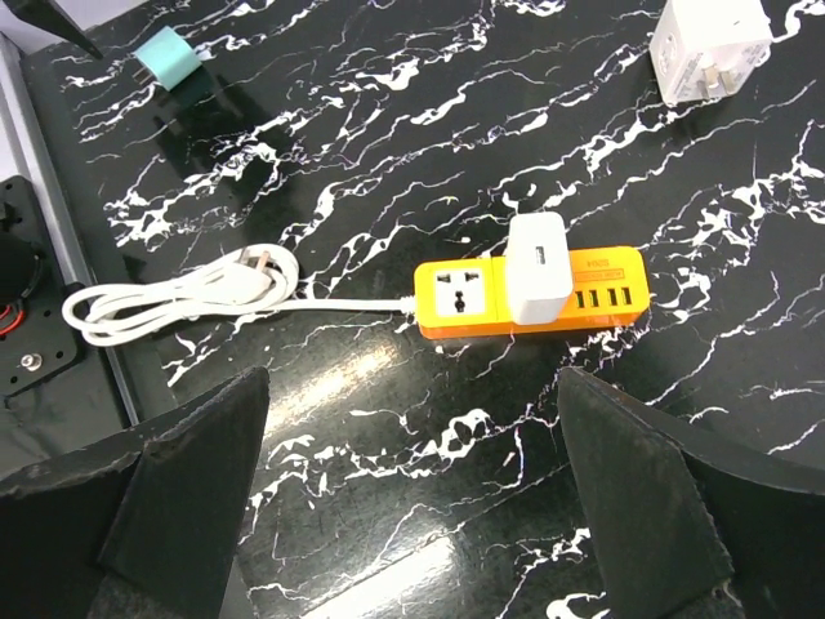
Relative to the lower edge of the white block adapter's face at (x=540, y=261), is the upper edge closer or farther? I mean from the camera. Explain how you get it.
Normal (right, down, forward): [-0.14, -0.31, -0.94]
Result: farther
